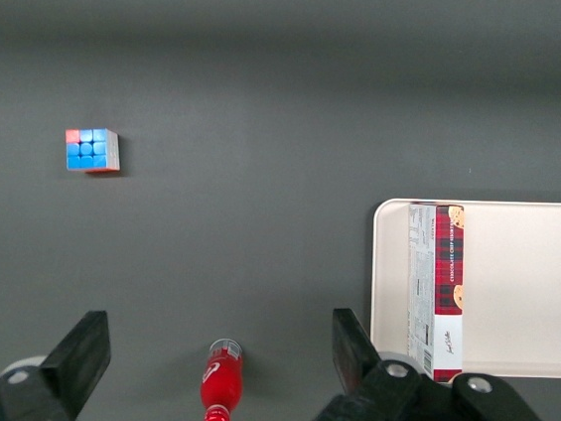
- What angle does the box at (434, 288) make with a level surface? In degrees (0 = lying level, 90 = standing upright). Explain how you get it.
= Ends: upper (435, 204); lower (433, 380)
Axis, lower to upper (right, down, forward): (0.02, -1.00, -0.02)
Up: (0.10, 0.03, -0.99)
Result: 1 degree
